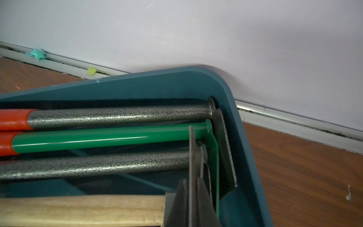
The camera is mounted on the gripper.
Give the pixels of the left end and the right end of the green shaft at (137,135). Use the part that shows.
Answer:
(11,146) and (212,128)
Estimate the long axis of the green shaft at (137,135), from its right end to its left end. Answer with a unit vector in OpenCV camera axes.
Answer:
x=-1.00, y=0.06, z=-0.07
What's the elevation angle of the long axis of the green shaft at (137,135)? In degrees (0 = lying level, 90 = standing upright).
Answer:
8 degrees.
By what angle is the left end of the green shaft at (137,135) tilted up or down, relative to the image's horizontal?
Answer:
Down by 5 degrees.
